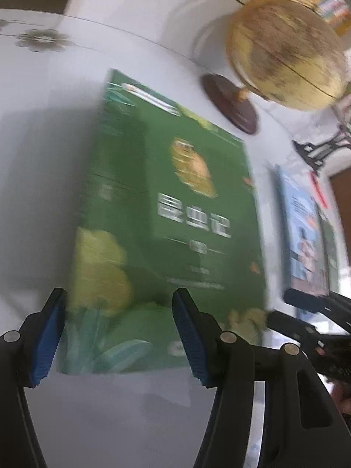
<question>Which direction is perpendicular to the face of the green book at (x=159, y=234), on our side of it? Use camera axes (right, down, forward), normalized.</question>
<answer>[0.61, -0.25, -0.75]</answer>
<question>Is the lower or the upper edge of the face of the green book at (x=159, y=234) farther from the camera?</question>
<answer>the upper edge</answer>
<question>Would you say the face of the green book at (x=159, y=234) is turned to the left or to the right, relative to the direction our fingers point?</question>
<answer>to the right</answer>
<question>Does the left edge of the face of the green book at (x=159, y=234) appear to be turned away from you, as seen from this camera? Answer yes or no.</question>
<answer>no</answer>
